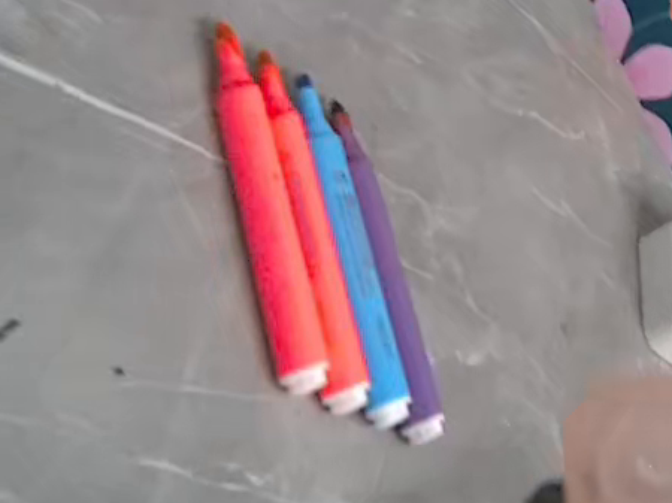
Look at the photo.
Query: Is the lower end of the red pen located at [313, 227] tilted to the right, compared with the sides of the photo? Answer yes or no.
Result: yes
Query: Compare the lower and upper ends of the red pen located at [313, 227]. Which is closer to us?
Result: lower
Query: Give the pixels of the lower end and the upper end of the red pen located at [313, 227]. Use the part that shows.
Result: [359, 410] and [268, 51]
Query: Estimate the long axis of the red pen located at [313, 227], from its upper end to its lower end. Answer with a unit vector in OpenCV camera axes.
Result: x=0.29, y=0.93, z=-0.22
